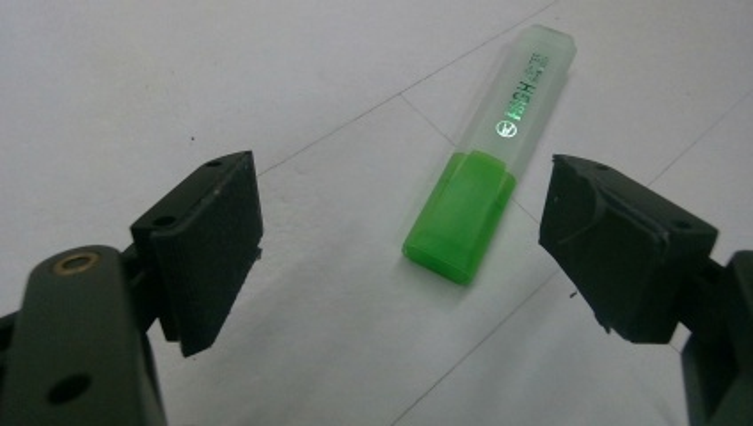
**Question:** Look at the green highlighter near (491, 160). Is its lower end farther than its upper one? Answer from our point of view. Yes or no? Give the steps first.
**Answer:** Ends: lower (433, 271); upper (558, 31)
Axis, upper to lower (right, down, forward): (-0.49, 0.75, -0.44)
Result: no

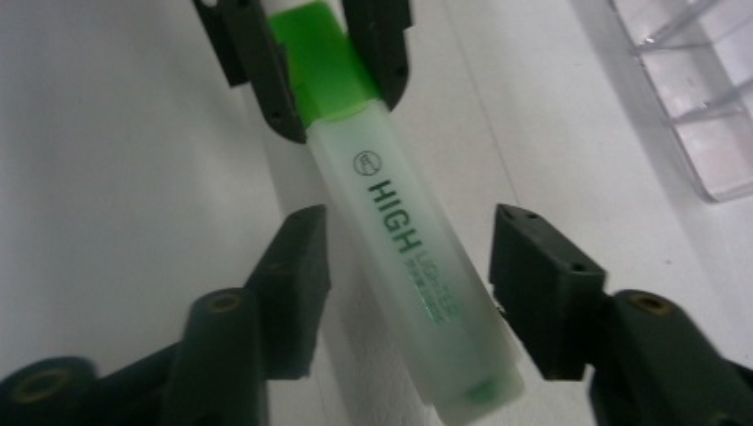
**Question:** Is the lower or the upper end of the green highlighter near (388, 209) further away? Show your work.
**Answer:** Ends: upper (290, 7); lower (486, 413)
Axis, lower to upper (right, down, forward): (-0.41, -0.87, 0.27)
Result: the upper end

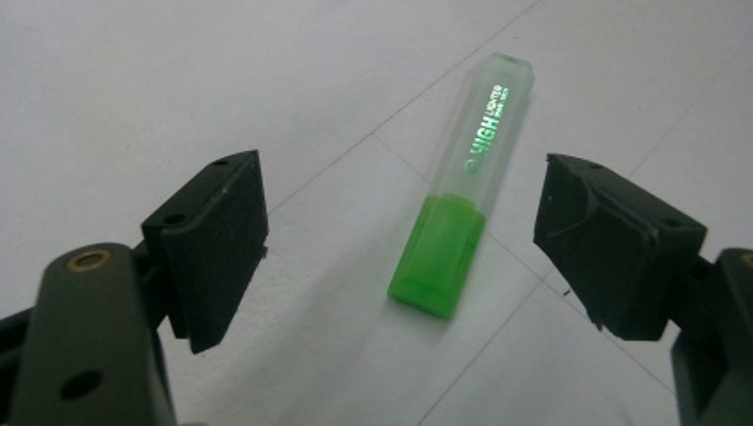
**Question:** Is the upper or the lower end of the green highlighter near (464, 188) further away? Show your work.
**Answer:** Ends: upper (511, 57); lower (420, 309)
Axis, lower to upper (right, down, forward): (0.38, -0.86, 0.34)
Result: the upper end

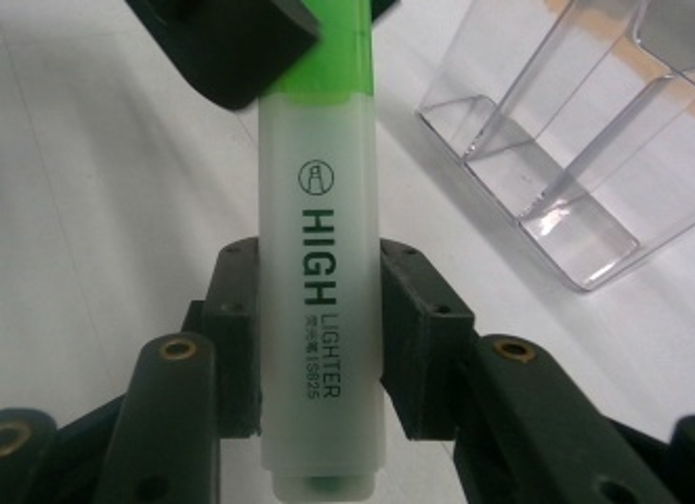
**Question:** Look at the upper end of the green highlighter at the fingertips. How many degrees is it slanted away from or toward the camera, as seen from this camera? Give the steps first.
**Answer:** Ends: upper (319, 0); lower (325, 503)
Axis, lower to upper (right, down, forward): (-0.01, -1.00, -0.09)
Result: 7° toward the camera

